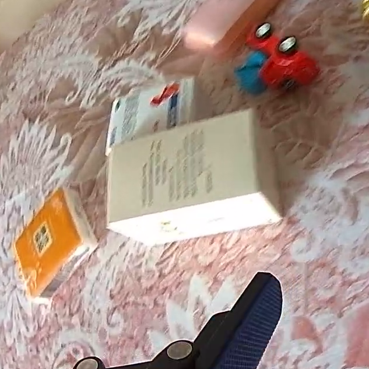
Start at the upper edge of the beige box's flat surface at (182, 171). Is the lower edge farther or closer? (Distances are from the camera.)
Closer.
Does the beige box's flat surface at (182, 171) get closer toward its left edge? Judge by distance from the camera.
No.
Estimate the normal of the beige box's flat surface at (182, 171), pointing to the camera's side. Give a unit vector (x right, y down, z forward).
(-0.45, -0.32, -0.83)
